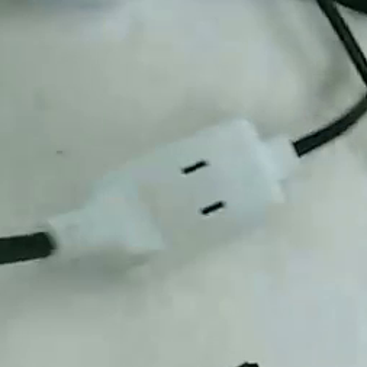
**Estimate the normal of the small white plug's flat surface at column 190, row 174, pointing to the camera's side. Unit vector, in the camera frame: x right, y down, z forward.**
[-0.03, 0.03, -1.00]

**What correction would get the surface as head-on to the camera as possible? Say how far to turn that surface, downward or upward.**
Turn it 1 degree upward.

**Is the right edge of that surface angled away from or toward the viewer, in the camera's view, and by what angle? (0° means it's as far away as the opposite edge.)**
1 degree toward the viewer.

